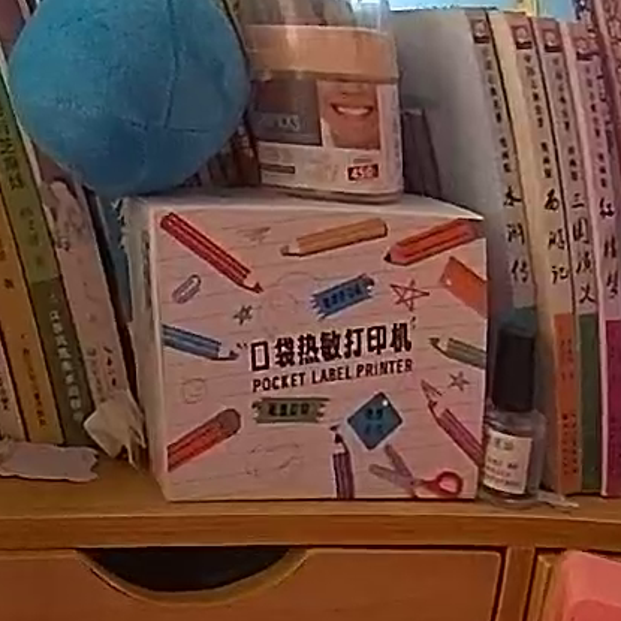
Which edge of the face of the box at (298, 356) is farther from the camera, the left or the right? Right
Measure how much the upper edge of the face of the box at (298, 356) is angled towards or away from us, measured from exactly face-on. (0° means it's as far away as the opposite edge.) Towards by 12°
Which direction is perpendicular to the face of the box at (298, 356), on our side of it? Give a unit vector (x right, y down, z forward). [0.30, 0.16, -0.94]
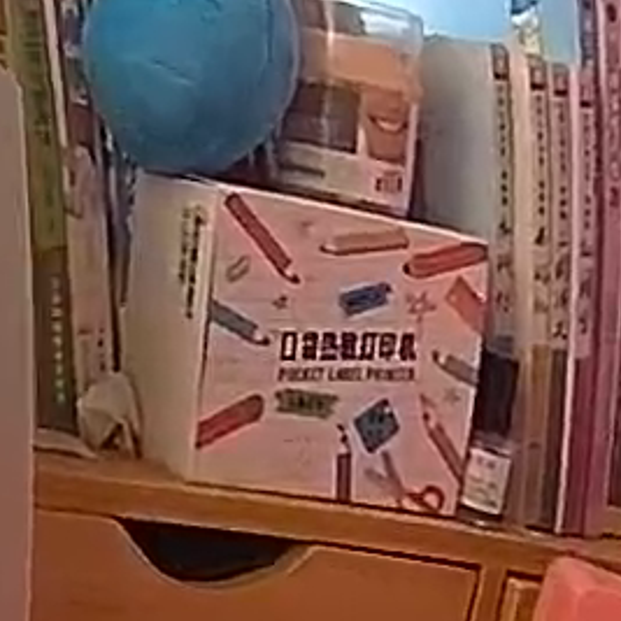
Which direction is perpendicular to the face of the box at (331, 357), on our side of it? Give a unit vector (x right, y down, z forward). [0.54, 0.12, -0.83]
